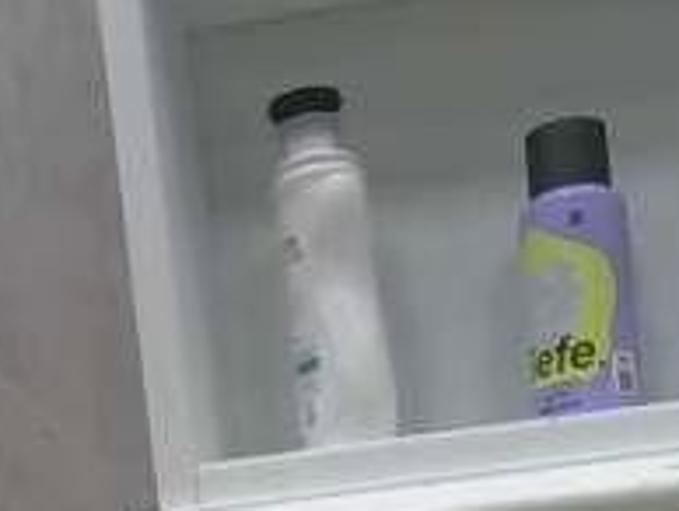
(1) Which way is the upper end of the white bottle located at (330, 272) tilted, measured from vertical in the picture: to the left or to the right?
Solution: Left
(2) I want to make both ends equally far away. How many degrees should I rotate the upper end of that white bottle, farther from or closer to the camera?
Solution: Turn it closer to the camera by 17°
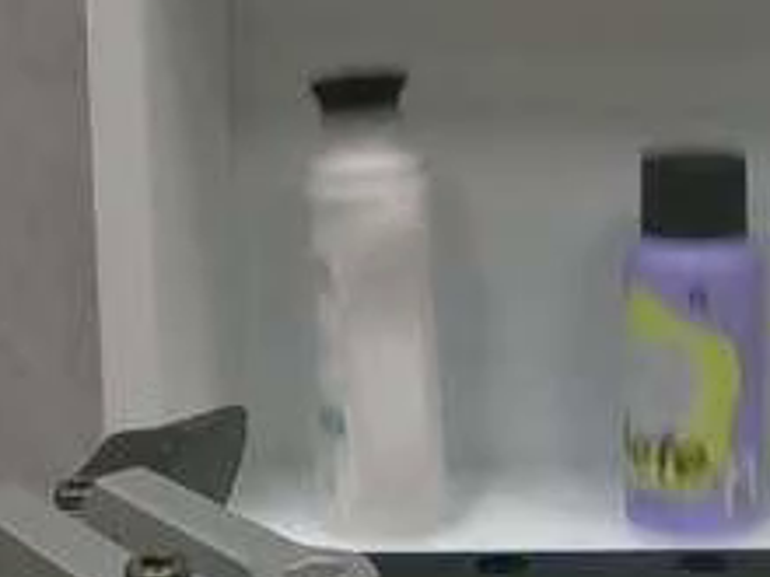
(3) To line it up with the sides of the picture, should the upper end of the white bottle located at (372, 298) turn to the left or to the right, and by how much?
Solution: Turn it right by 3°
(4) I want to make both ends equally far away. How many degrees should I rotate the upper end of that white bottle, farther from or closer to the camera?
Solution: Turn it farther from the camera by 12°
